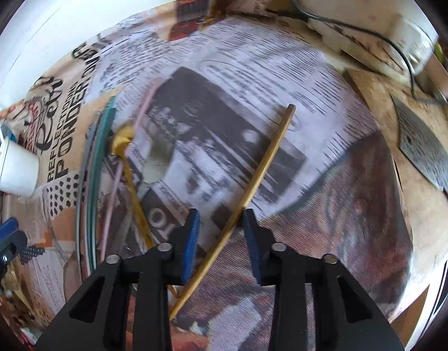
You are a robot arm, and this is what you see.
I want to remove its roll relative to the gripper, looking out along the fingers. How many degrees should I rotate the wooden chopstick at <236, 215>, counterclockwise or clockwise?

turn it counterclockwise by 33°

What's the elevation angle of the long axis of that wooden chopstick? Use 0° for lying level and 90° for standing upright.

0°

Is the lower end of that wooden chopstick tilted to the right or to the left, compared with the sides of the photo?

to the left

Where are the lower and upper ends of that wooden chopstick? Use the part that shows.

<168, 318> and <293, 105>

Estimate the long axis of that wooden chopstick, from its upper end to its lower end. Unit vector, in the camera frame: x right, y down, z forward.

[-0.50, 0.85, -0.17]

